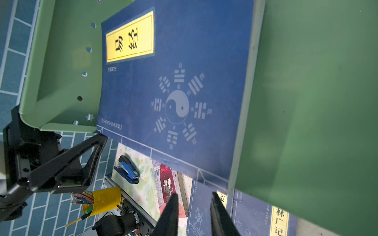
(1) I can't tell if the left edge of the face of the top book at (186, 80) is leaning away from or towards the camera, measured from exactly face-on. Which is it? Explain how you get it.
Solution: Normal (right, down, forward): [-0.61, -0.03, -0.79]
Result: away
